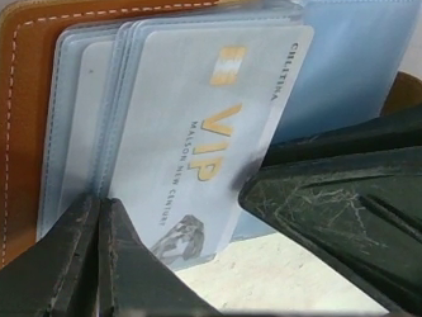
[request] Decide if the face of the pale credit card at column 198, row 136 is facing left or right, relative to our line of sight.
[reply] right
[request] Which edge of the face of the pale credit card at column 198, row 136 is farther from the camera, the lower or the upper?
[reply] the lower edge
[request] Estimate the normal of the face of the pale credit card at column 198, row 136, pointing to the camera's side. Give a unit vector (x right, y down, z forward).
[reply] (0.56, 0.57, -0.60)
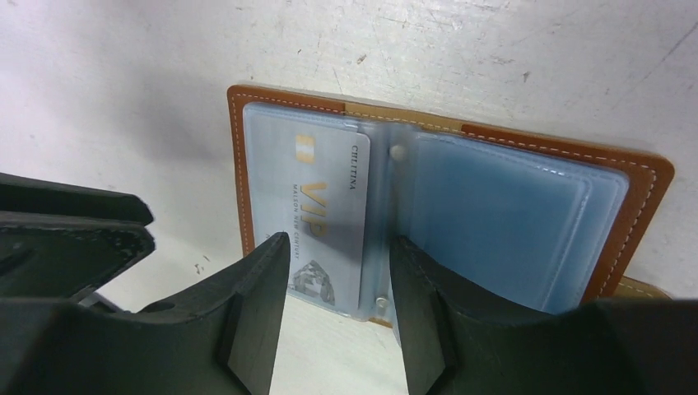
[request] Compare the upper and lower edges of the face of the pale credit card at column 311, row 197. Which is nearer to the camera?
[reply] the upper edge
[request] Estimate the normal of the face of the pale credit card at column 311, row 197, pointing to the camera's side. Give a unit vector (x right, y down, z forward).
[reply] (-0.46, 0.39, -0.80)
